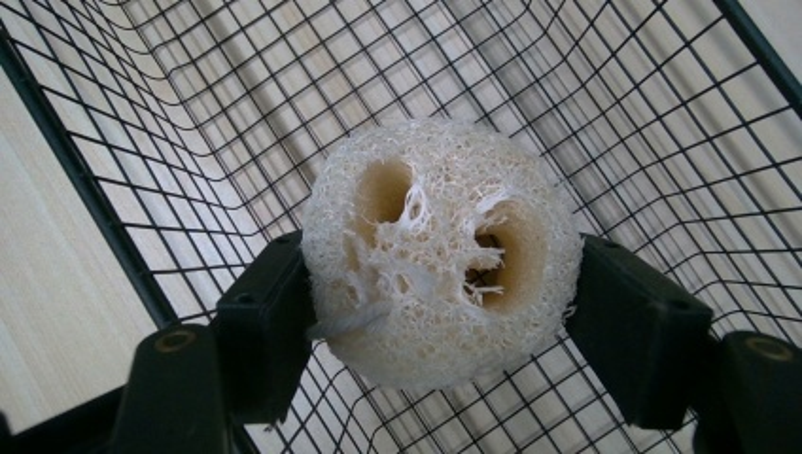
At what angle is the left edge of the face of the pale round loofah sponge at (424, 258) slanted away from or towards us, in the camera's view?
towards us by 6 degrees
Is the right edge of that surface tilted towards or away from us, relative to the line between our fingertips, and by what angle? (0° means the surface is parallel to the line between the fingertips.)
away from us by 2 degrees
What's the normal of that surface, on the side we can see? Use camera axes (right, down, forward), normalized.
x=0.04, y=-0.17, z=-0.98
